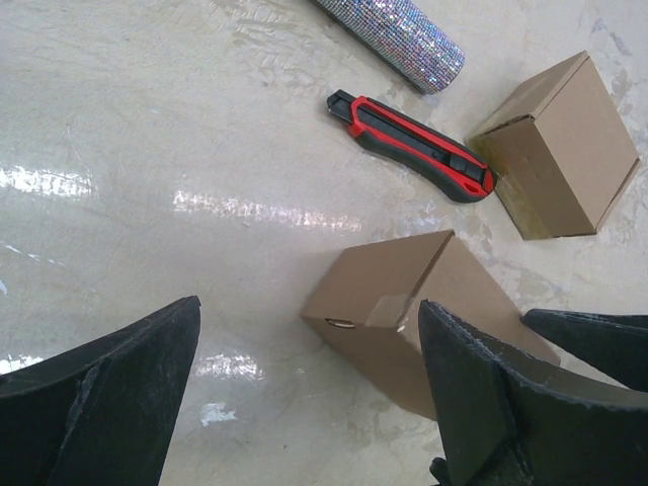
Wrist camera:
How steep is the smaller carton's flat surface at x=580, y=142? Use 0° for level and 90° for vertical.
1°

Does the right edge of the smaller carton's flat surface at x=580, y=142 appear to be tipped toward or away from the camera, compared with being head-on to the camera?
Away from the camera

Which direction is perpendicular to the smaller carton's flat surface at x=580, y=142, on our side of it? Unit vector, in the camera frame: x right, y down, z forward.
(0.42, -0.07, -0.90)

